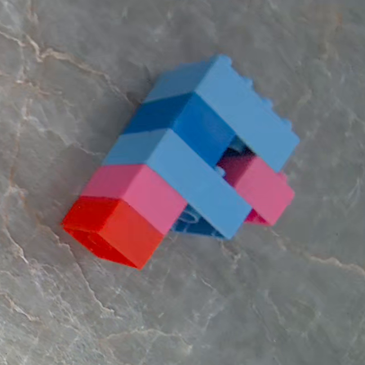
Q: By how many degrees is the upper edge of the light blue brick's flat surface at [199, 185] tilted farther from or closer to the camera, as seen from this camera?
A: closer by 5°
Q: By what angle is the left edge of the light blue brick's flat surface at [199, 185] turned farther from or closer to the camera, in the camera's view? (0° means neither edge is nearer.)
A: closer by 47°
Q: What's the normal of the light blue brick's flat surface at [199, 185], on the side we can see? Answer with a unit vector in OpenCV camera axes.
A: [0.72, 0.05, -0.69]
